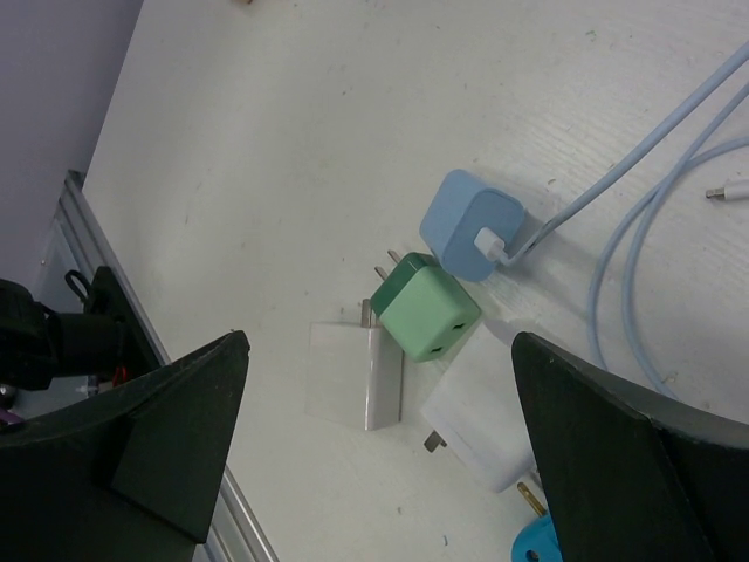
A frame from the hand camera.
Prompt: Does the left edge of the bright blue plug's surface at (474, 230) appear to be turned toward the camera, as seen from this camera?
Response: Yep.

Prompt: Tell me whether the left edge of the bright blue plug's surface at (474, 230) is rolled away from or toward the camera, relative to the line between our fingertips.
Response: Toward the camera.

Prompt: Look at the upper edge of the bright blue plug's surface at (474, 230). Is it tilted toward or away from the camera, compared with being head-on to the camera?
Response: Toward the camera.

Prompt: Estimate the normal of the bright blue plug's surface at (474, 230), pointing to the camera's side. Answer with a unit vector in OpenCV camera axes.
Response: [0.15, 0.41, -0.90]

